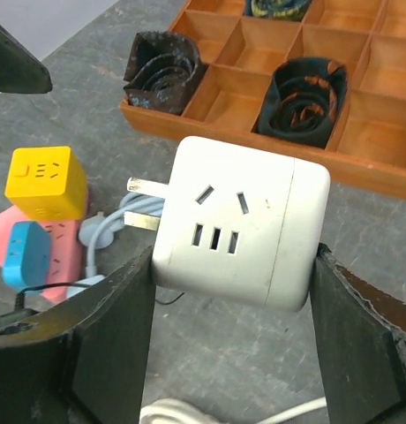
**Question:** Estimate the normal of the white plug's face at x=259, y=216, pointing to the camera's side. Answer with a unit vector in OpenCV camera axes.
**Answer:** (-0.06, -0.09, -0.99)

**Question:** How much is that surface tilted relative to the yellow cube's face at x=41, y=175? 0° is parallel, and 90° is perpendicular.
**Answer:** 22°.

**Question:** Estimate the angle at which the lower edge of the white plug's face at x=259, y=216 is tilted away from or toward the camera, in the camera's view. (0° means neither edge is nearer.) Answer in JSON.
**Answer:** {"direction": "toward", "degrees": 4}

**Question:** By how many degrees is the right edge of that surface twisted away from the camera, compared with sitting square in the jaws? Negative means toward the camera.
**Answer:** 2

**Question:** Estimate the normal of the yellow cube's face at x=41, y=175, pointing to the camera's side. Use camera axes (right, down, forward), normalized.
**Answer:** (-0.02, -0.45, -0.89)

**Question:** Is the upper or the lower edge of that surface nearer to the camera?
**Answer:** Lower.

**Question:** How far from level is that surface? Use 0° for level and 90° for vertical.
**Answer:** 15°.

